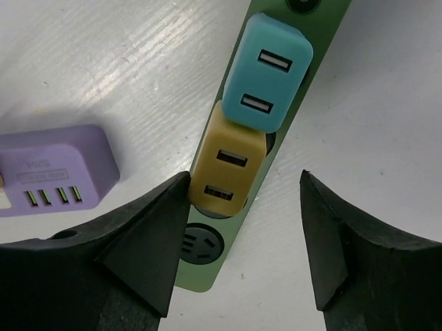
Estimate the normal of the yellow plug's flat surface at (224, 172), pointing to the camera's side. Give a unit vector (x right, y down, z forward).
x=-0.10, y=0.45, z=-0.89
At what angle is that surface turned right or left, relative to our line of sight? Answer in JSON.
{"direction": "left", "degrees": 6}
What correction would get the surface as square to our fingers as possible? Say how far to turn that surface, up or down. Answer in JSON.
{"turn": "down", "degrees": 28}
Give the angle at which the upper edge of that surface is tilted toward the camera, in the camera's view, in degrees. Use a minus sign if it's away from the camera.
28
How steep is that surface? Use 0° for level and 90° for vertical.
2 degrees
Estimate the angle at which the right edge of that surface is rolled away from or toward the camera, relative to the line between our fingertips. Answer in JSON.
{"direction": "away", "degrees": 1}
